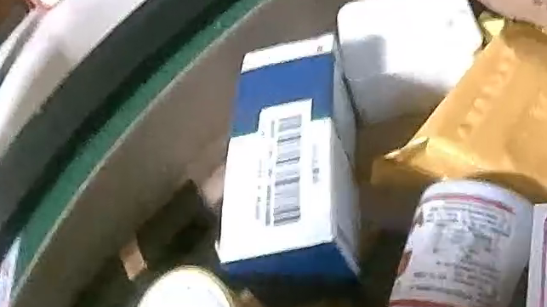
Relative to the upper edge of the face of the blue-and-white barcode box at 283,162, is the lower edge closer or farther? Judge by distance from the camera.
closer

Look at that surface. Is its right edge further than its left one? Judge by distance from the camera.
no

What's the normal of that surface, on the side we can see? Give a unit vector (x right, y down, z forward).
(-0.40, -0.56, -0.73)

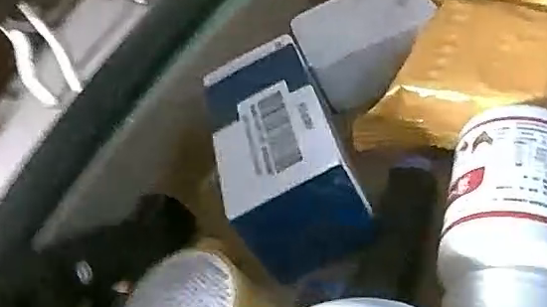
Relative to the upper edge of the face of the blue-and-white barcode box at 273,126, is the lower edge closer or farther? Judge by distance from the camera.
closer

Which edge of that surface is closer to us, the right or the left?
the right edge

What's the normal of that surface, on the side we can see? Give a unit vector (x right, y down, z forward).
(-0.42, -0.66, -0.62)

